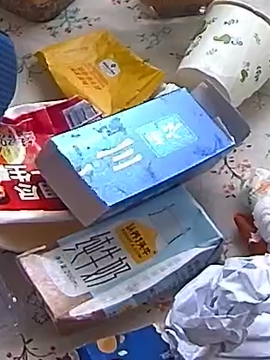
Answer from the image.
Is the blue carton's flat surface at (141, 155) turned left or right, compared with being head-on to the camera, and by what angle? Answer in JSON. {"direction": "right", "degrees": 13}
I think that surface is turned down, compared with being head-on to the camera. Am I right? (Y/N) N
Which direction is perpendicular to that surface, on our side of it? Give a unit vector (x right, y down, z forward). x=0.18, y=-0.52, z=-0.84
